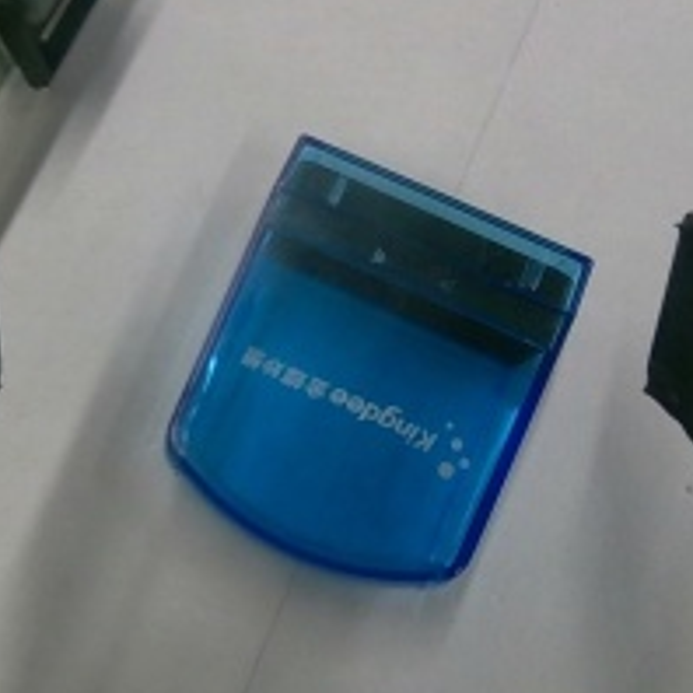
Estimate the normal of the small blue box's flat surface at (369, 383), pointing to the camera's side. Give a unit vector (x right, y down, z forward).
x=0.12, y=-0.20, z=-0.97
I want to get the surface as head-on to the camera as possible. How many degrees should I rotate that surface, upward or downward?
turn it 9 degrees downward
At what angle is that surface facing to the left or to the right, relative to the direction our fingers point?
2 degrees to the right
